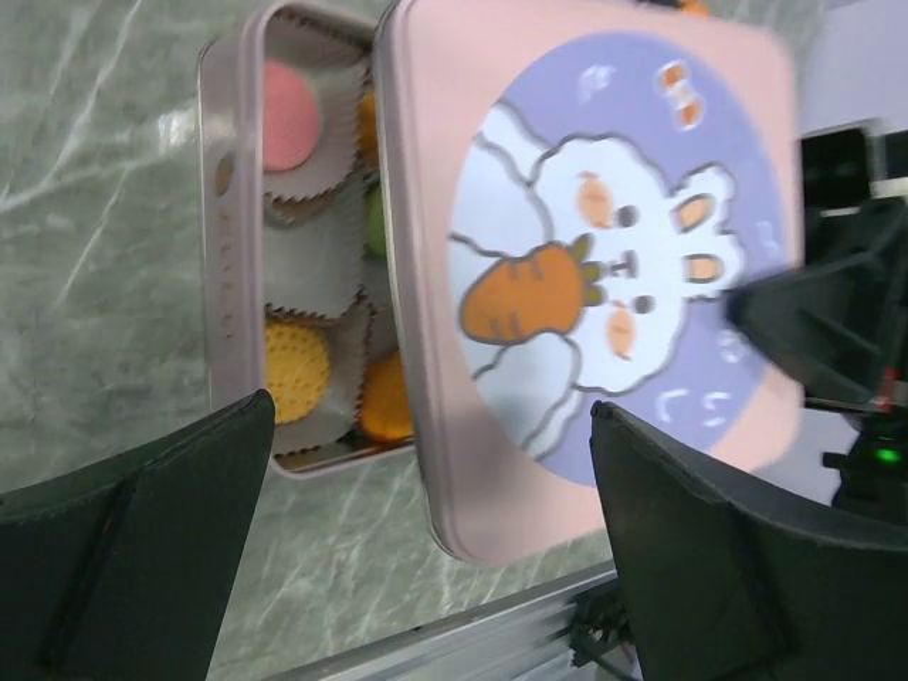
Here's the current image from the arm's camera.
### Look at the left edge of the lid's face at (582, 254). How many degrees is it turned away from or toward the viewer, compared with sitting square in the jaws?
Toward the viewer by 28 degrees.

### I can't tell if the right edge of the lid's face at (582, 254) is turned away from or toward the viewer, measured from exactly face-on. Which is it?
Away from the viewer.

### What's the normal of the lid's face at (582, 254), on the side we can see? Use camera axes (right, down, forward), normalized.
(0.47, 0.06, -0.88)

